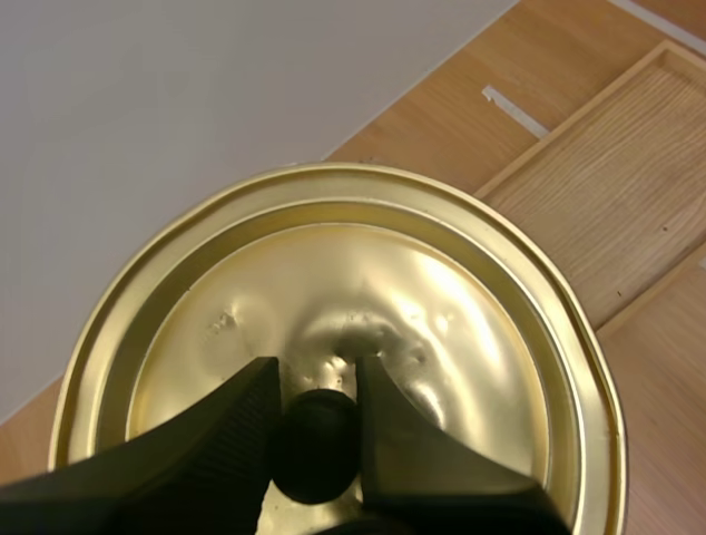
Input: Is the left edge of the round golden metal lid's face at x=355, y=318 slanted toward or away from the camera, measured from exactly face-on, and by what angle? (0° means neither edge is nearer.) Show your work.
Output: Normal (right, down, forward): x=-0.10, y=-0.15, z=-0.98
Result: Away by 5°
